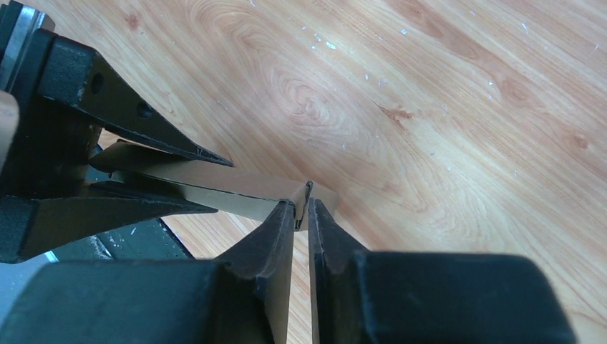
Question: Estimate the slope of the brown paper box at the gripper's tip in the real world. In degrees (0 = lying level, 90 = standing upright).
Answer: 8 degrees

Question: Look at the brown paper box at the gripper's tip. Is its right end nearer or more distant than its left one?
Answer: Nearer

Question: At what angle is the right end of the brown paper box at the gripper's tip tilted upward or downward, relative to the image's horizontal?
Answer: Down by 13 degrees

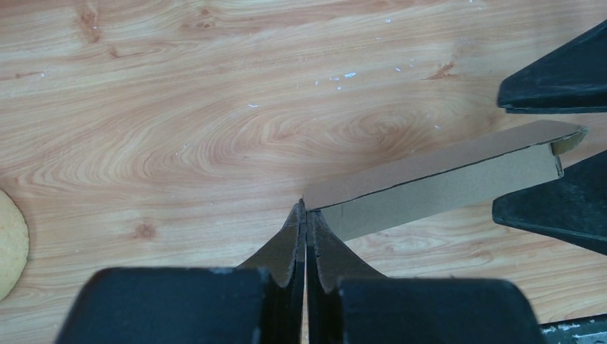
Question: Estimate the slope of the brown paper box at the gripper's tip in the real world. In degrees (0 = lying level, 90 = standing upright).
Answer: 2 degrees

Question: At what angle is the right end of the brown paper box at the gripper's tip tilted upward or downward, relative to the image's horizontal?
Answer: Up by 17 degrees

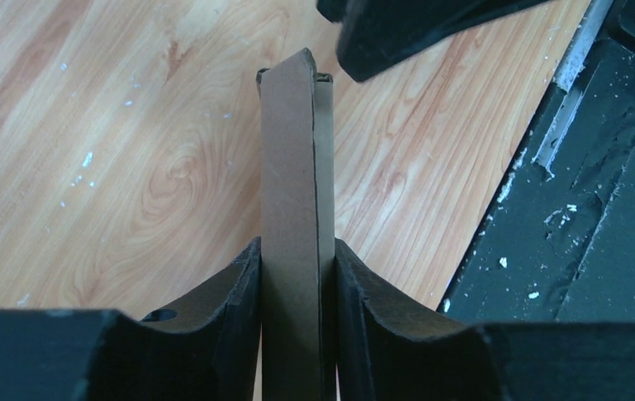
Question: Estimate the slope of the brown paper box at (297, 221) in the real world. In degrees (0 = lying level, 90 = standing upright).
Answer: 0 degrees

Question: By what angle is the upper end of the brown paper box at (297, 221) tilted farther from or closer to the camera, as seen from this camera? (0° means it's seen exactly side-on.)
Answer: Farther by 2 degrees

